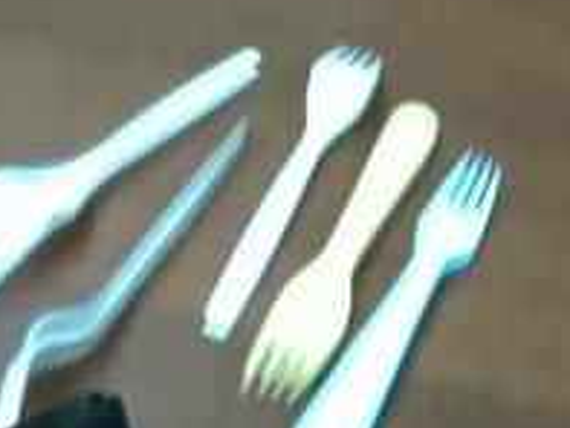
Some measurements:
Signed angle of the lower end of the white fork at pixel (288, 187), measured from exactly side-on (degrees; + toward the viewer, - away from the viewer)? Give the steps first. Ends: lower (207, 337); upper (363, 47)
Axis, upper to lower (right, down, forward): x=-0.36, y=0.72, z=-0.60
Result: 39
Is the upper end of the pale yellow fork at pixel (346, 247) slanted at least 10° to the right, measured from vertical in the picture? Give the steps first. Ends: upper (425, 106); lower (261, 399)
Result: yes
